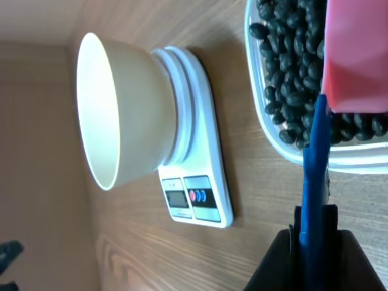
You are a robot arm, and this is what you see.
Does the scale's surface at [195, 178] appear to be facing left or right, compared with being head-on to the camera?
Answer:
Left.
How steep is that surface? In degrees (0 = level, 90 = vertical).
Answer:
7°.
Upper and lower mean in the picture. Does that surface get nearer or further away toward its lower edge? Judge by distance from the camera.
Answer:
Further away.
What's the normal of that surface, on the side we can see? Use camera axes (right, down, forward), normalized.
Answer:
(-0.87, 0.24, -0.42)
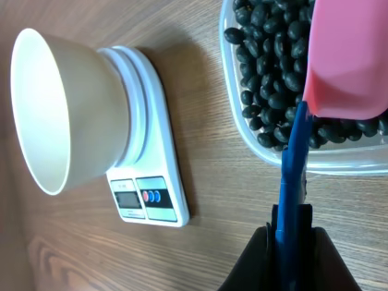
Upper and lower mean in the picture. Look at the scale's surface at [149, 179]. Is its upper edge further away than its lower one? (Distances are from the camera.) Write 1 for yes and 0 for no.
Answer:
0
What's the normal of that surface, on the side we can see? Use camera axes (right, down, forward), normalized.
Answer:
(-0.77, 0.25, -0.58)
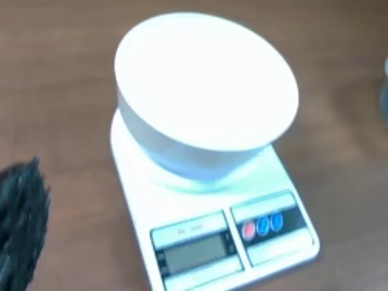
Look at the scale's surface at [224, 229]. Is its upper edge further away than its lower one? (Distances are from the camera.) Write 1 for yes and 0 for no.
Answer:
1
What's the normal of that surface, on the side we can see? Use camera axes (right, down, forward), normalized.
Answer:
(0.25, -0.52, -0.82)
